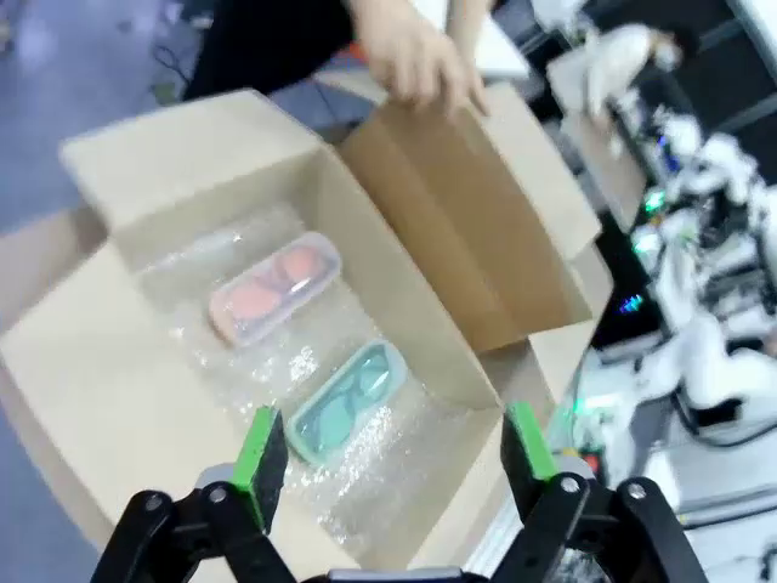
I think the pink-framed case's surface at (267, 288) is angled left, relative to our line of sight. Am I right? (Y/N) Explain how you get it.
Normal (right, down, forward): x=0.59, y=-0.20, z=-0.78
Result: N
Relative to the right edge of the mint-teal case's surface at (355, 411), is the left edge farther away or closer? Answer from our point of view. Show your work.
Normal (right, down, forward): x=0.63, y=-0.21, z=-0.75
Result: Closer.
